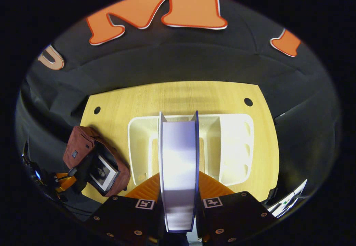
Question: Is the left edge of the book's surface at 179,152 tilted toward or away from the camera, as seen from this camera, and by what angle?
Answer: 2 deg away from the camera

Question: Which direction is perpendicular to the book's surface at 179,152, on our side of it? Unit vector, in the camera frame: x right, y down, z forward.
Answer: x=-0.04, y=-0.23, z=-0.97

